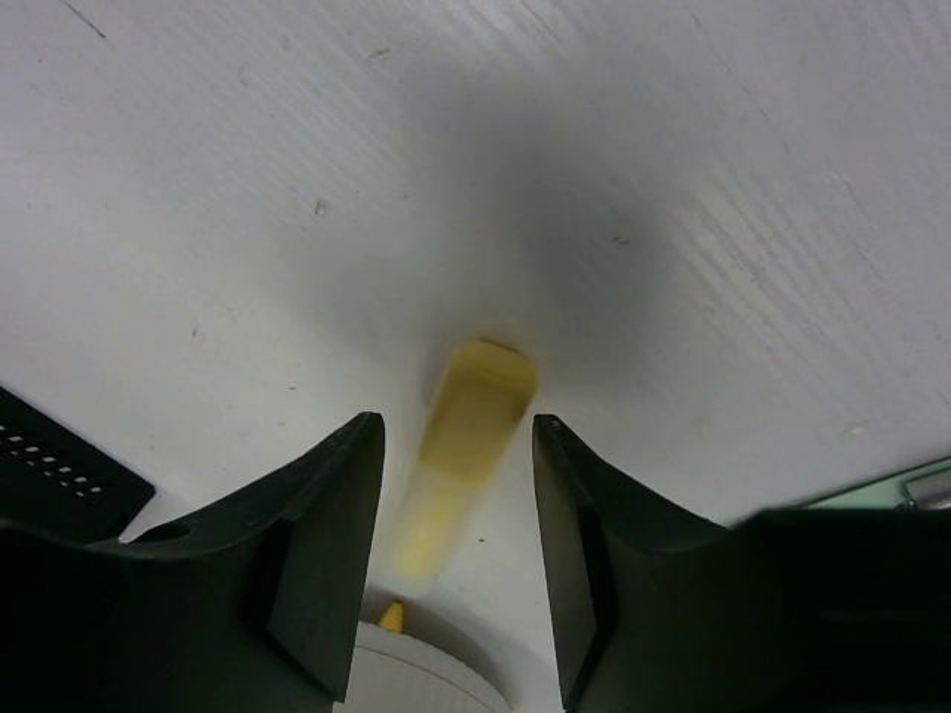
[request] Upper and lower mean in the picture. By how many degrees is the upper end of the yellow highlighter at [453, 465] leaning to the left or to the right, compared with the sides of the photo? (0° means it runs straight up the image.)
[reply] Right by 23 degrees.
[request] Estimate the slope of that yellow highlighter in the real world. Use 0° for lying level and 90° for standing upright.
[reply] 4 degrees.
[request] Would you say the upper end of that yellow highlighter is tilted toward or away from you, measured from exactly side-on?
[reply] Toward.
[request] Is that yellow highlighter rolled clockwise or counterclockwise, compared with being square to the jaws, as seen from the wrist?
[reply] CW.
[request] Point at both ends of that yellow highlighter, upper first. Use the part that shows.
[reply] [504, 346] and [398, 592]
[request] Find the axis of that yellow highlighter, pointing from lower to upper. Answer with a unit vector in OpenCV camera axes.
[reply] [0.28, -0.71, -0.65]
